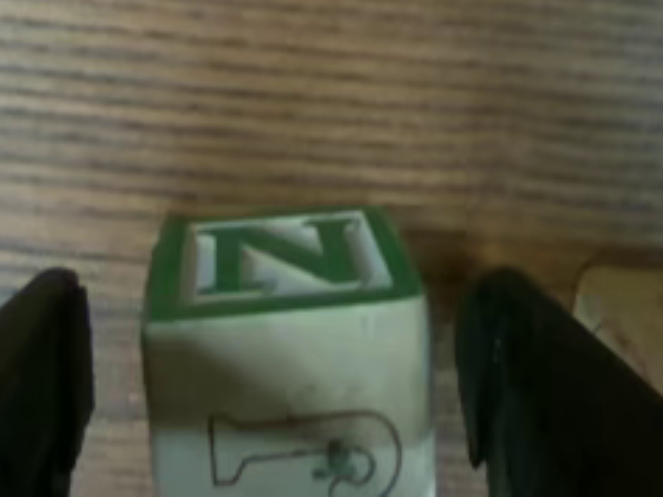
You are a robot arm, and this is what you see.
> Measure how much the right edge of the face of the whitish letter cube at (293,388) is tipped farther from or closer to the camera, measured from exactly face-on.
6° farther from the camera.
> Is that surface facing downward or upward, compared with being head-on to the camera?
Downward.
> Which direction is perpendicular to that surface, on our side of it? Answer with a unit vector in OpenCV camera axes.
x=0.13, y=0.35, z=-0.93
